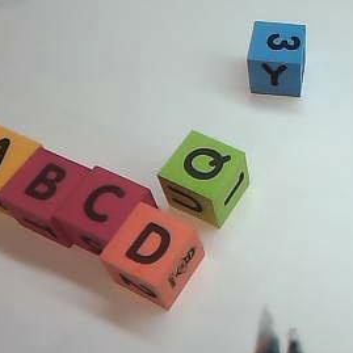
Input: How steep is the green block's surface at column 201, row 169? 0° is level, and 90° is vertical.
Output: 1 degree
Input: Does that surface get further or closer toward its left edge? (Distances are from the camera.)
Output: Further
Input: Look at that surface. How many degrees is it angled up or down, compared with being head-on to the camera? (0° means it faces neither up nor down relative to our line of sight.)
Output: Up by 32 degrees
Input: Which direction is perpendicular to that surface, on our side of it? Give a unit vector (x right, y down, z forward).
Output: [-0.16, -0.51, -0.84]
